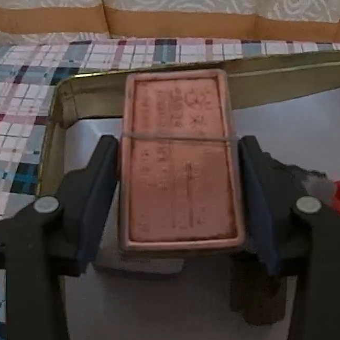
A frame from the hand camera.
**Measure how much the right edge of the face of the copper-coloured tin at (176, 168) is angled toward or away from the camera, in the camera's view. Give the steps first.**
Normal (right, down, forward): x=-0.06, y=-0.40, z=-0.92
Result: Toward by 3°

